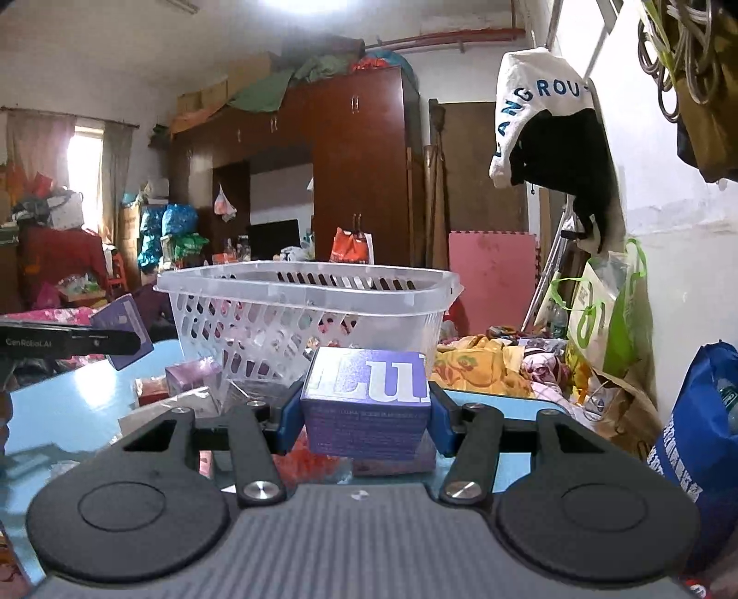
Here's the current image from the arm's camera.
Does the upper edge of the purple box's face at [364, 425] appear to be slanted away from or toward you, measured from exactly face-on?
toward

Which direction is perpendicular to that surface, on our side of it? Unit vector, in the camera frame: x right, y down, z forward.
x=-0.08, y=0.41, z=-0.91

